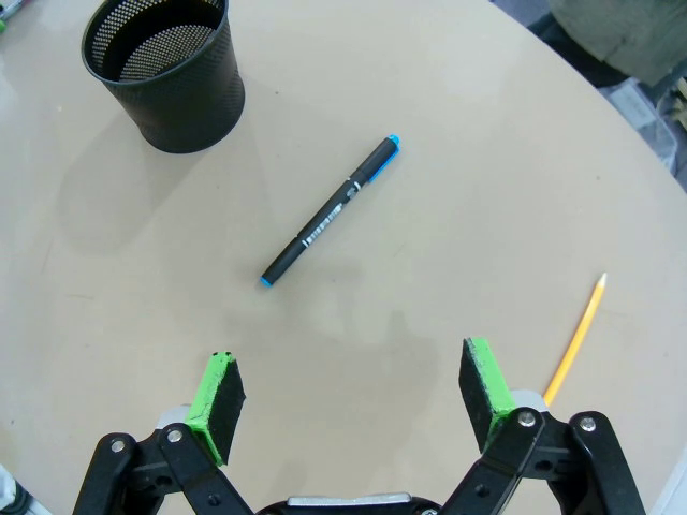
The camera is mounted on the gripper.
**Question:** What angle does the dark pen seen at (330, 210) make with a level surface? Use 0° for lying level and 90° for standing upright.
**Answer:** 1°

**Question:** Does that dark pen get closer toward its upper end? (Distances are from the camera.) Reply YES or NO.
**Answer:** NO

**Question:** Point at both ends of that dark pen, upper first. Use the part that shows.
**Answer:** (399, 138) and (264, 284)

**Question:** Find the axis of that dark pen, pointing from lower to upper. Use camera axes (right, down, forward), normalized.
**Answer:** x=0.65, y=-0.74, z=0.19

